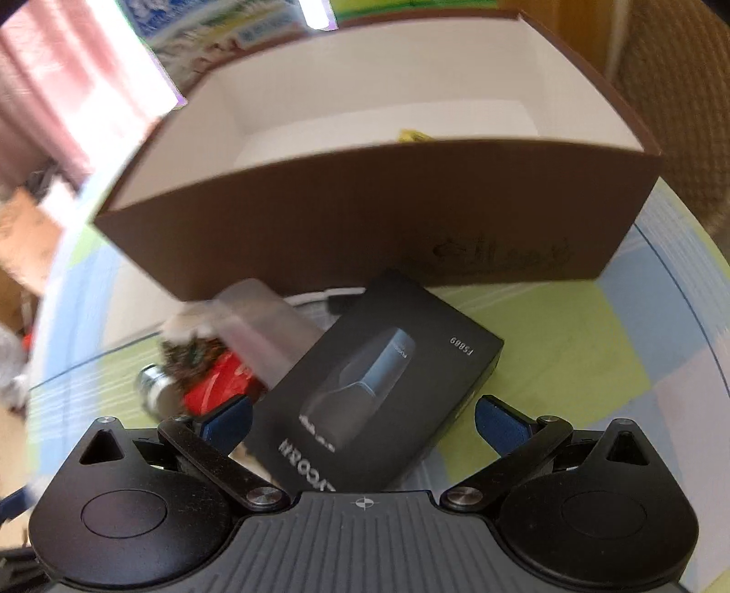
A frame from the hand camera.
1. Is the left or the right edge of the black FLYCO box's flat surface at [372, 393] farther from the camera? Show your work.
Normal (right, down, forward): (-0.21, -0.50, -0.84)
Result: The left edge
